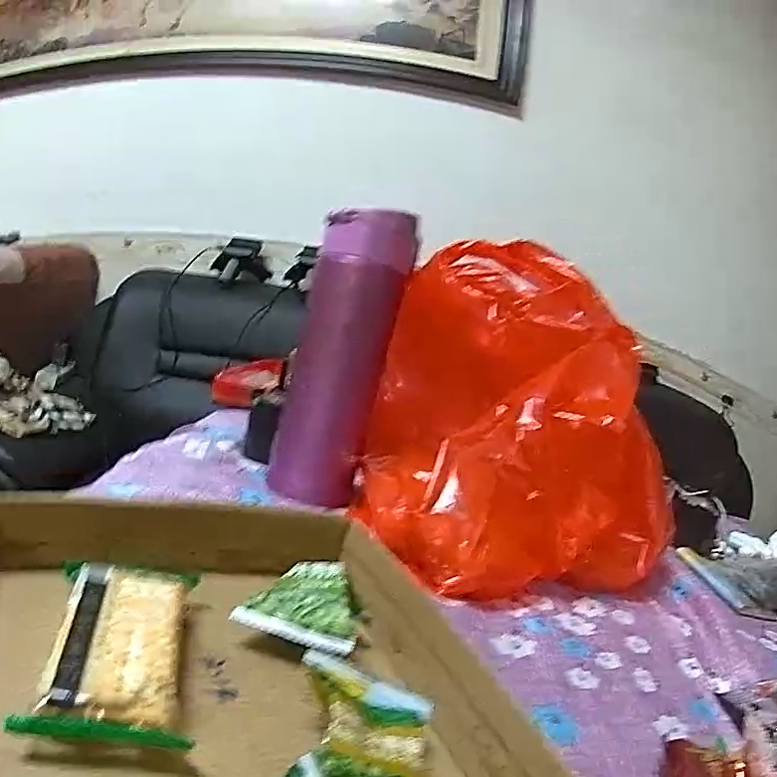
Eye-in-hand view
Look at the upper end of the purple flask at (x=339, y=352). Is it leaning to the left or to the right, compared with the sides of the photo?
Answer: to the right
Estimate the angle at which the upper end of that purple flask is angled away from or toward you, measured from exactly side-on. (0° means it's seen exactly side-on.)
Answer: 2 deg away from me
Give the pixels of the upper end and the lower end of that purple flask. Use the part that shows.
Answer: (x=375, y=203) and (x=301, y=503)
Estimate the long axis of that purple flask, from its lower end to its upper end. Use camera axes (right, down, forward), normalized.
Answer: x=0.26, y=-0.96, z=-0.01
